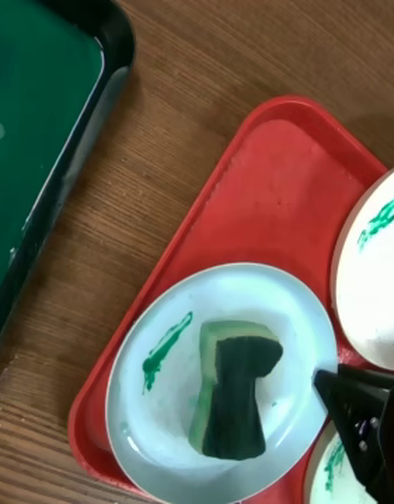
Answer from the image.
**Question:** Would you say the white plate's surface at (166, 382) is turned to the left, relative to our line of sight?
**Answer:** nope

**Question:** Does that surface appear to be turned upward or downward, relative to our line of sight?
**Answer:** down

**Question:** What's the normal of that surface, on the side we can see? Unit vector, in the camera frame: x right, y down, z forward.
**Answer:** x=0.40, y=0.17, z=-0.90

